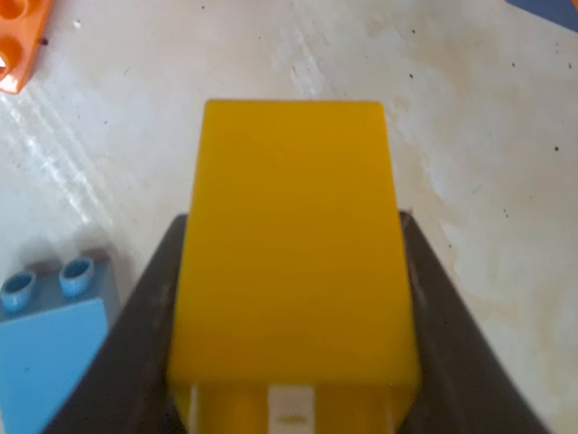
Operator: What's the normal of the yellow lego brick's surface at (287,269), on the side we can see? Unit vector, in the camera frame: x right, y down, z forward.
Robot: (0.04, -0.31, -0.95)
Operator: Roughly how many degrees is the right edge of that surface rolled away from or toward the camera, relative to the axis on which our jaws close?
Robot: Away from the camera by 2°
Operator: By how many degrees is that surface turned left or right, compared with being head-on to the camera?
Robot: Right by 2°
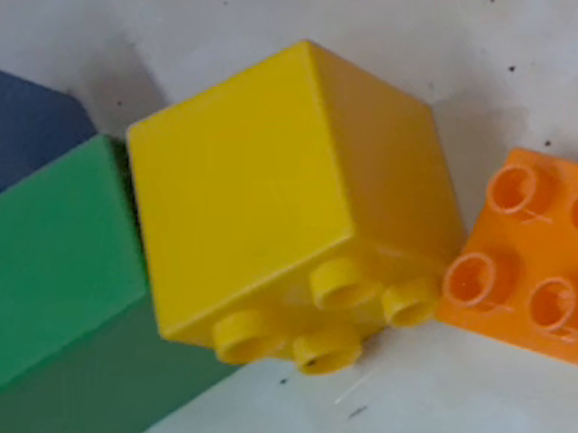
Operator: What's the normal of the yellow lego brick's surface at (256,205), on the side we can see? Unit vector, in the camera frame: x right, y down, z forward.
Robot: (-0.64, -0.27, -0.71)
